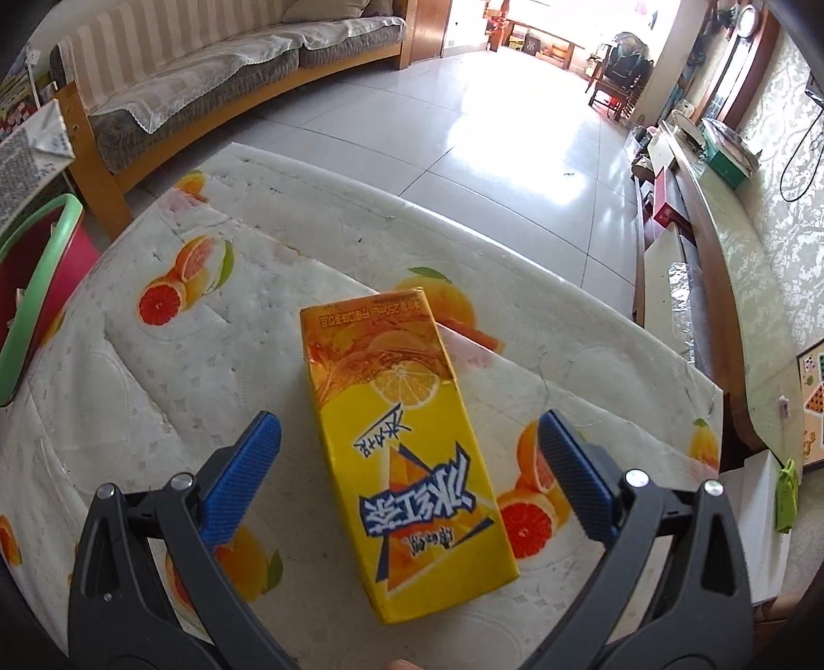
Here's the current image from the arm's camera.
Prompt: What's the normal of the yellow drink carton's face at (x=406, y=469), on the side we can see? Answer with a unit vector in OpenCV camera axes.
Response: (0.11, -0.47, -0.88)

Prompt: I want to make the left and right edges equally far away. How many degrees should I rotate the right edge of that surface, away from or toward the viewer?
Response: Turn it 6 degrees toward the viewer.

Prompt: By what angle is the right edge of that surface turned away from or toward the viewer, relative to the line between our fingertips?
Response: 6 degrees away from the viewer.

